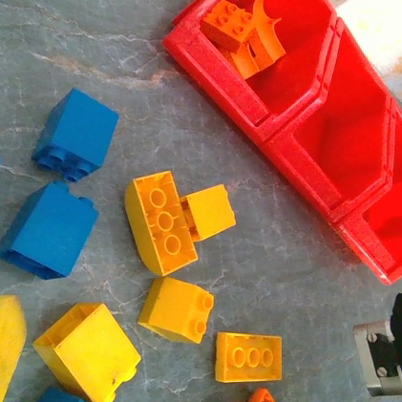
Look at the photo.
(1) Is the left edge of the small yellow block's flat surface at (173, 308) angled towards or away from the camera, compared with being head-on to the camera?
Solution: Away from the camera.
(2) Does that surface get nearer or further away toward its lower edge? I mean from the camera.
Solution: Nearer.
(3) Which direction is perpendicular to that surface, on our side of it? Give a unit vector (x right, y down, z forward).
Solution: (-0.08, -0.51, -0.86)
